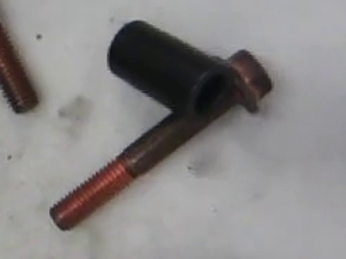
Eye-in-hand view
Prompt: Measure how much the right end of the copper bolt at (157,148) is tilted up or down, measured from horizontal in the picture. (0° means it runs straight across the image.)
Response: 34° up

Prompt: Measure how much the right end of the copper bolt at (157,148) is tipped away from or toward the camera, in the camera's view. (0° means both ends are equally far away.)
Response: 6° toward

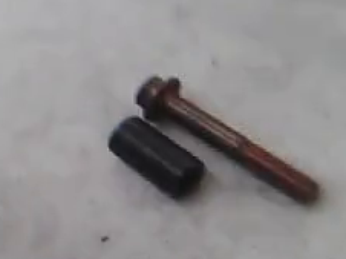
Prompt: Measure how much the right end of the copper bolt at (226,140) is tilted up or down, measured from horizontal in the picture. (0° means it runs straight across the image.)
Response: 33° down

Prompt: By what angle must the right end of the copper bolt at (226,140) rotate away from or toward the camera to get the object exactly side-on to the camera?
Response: turn it 25° away from the camera

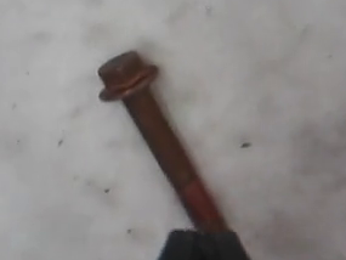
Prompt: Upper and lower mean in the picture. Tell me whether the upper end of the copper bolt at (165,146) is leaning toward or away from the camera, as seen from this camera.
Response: toward

